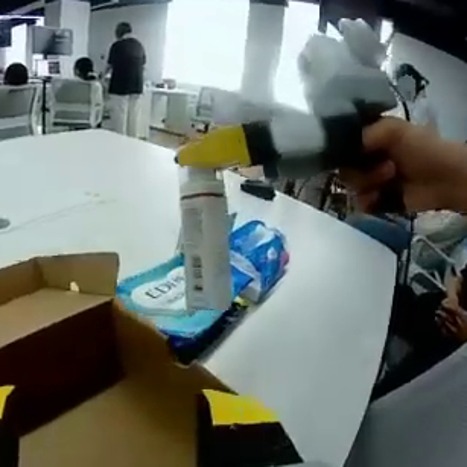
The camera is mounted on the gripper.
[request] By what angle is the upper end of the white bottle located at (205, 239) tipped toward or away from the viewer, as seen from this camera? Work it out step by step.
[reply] Ends: upper (199, 167); lower (208, 311)
Axis, lower to upper (right, down, forward): x=-0.06, y=-1.00, z=-0.05
Result: 4 degrees toward the viewer
